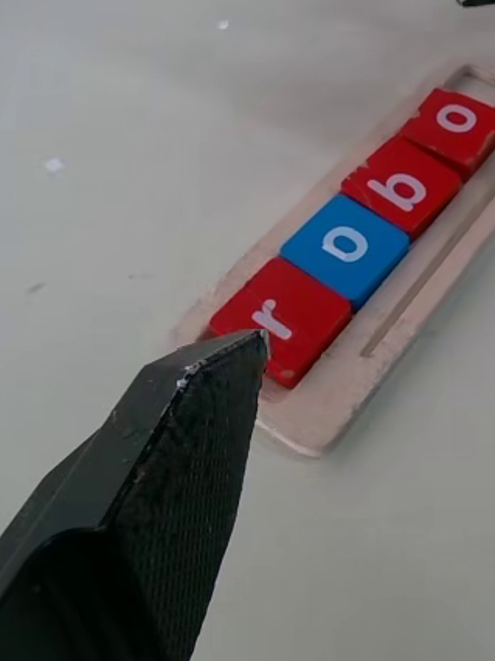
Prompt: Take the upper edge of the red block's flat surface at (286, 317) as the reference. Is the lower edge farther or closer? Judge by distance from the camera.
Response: Closer

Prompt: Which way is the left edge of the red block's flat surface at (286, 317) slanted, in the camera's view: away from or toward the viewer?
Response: Away from the viewer

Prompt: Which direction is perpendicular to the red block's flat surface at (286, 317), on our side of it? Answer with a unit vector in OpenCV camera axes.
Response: x=-0.23, y=-0.45, z=-0.86

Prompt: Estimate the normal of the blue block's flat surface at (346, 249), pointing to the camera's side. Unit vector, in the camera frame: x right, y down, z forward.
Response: x=-0.19, y=-0.47, z=-0.86

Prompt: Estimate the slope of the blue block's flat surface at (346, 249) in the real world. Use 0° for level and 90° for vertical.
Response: 1 degree

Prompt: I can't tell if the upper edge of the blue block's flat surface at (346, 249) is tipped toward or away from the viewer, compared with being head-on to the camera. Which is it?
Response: Away from the viewer

